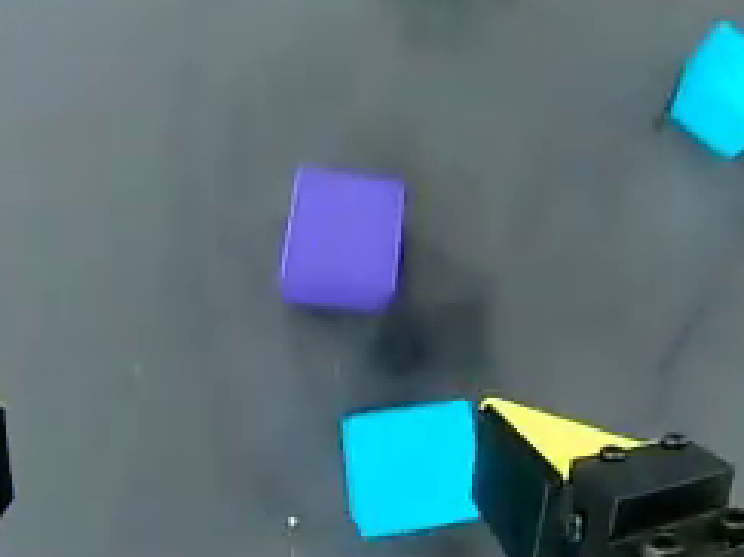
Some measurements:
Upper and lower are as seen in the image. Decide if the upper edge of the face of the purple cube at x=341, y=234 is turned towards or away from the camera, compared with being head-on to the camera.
Away from the camera.
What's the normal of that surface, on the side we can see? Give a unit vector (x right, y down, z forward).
(0.08, -0.24, -0.97)
